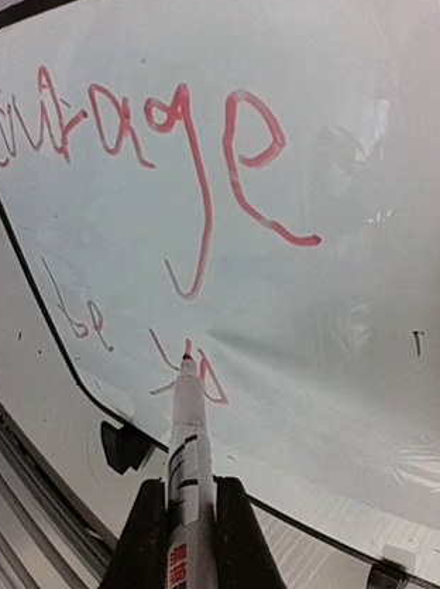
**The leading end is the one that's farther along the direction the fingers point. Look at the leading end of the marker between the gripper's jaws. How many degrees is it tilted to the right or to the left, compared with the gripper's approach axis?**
0 deg

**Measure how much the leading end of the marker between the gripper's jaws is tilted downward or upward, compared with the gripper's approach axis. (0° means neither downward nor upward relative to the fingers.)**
Down by 8 deg

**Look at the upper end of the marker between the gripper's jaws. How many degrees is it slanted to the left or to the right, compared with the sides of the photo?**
0 deg

